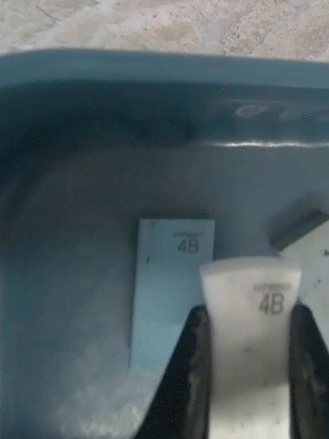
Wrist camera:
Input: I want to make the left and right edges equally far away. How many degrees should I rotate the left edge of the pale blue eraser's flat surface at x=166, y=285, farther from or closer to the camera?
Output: Turn it 6° farther from the camera
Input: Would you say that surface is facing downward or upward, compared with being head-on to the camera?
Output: Downward
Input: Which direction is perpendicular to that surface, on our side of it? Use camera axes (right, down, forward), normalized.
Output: [0.08, 0.21, -0.97]
